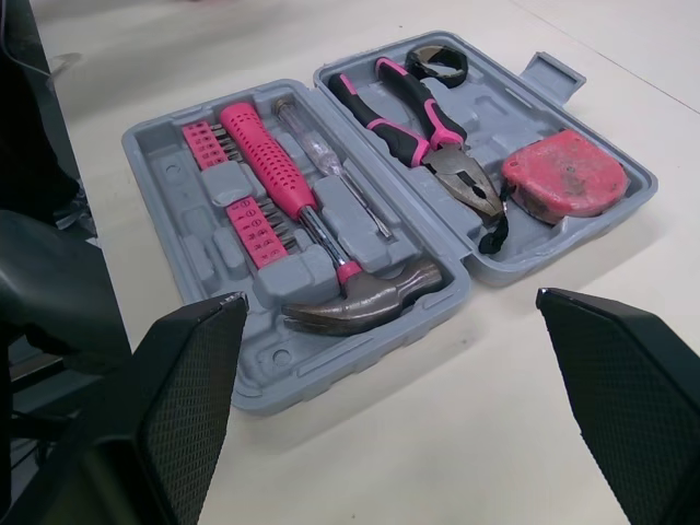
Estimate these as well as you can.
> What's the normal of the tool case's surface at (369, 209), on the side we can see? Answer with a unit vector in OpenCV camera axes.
x=-0.03, y=-0.61, z=-0.79
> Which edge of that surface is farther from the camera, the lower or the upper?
upper
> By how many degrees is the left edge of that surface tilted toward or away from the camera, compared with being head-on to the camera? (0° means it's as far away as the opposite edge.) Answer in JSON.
{"direction": "none", "degrees": 0}
